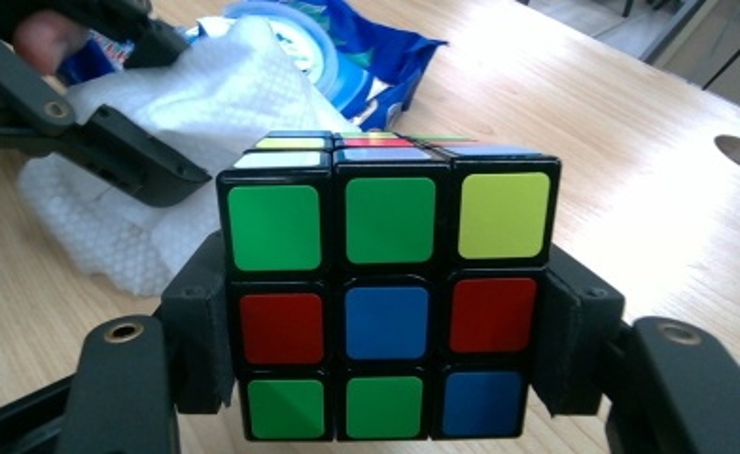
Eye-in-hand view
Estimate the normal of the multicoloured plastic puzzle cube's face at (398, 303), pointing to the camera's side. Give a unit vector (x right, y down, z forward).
(0.11, 0.27, -0.96)
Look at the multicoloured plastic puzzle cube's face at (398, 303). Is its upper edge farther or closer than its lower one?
closer
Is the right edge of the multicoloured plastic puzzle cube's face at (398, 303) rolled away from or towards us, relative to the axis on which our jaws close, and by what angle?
2 degrees away from us
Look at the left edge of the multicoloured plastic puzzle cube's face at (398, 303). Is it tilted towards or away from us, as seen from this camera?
towards us
